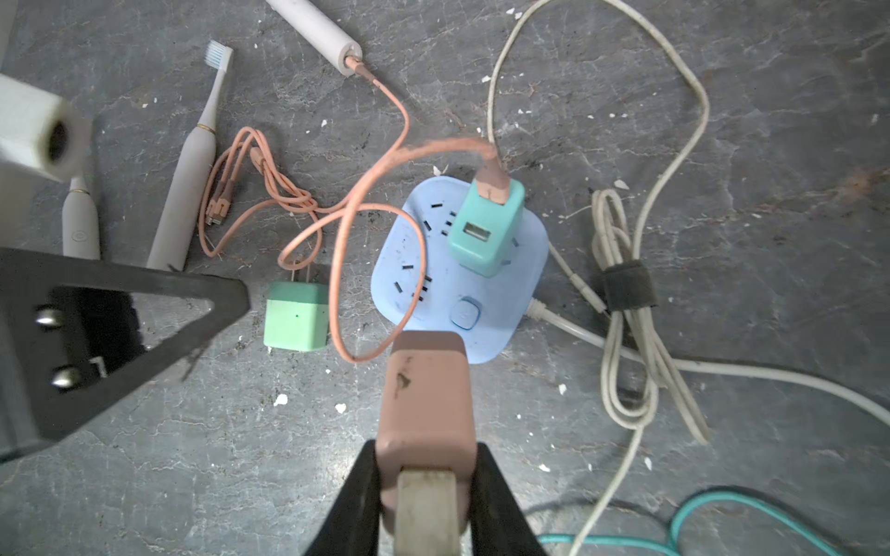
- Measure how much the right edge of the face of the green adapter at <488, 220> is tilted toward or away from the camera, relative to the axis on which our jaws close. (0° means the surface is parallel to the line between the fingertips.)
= 16 degrees toward
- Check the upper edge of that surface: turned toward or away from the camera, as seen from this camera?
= away
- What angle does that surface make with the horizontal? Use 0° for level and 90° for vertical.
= 3 degrees
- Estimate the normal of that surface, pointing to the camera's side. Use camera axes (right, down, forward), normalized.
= (-0.23, -0.10, -0.97)
